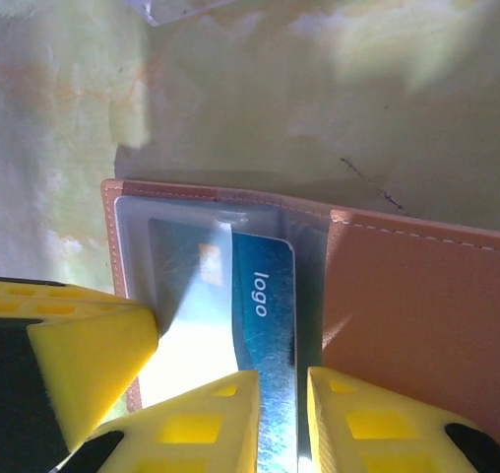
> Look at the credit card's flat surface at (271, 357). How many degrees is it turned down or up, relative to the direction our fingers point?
10° up
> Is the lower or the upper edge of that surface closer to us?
upper
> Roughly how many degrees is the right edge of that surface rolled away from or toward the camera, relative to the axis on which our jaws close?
30° toward
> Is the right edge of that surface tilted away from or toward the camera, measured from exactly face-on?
toward
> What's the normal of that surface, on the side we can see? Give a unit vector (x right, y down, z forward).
[-0.56, 0.23, -0.80]
